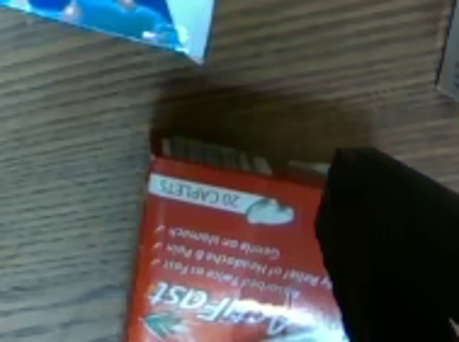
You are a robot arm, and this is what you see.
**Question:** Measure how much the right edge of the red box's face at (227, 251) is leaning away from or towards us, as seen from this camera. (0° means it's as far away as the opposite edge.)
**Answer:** 5° away from us

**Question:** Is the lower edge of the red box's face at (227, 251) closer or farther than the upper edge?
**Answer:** farther

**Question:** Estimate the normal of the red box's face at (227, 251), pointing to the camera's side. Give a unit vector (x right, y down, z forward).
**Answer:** (0.10, 0.29, -0.95)

